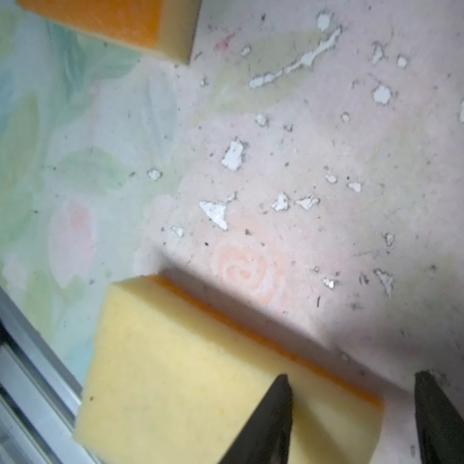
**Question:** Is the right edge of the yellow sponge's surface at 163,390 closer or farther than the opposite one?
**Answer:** Closer

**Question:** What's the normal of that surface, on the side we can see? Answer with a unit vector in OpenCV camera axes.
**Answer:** (-0.58, 0.05, -0.81)

